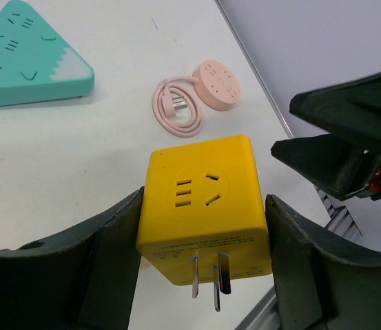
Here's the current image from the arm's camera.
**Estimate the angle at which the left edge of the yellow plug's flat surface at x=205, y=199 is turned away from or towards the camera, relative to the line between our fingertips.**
10 deg away from the camera

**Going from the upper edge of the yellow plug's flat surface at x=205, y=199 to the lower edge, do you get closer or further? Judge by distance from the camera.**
Closer

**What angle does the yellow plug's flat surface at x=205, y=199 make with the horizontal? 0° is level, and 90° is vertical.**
49 deg

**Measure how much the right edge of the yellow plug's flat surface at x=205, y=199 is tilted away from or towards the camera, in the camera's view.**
14 deg towards the camera

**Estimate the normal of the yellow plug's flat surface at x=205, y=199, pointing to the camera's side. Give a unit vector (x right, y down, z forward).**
[-0.25, -0.64, -0.73]

